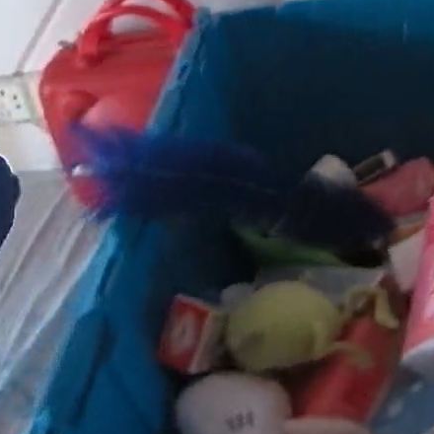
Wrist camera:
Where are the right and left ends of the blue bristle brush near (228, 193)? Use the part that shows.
(393, 227) and (66, 147)
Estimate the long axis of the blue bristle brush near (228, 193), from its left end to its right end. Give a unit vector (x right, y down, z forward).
x=0.72, y=0.15, z=0.68
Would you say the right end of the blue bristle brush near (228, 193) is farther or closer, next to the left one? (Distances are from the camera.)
farther
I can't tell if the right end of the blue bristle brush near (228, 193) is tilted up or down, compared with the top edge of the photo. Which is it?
down
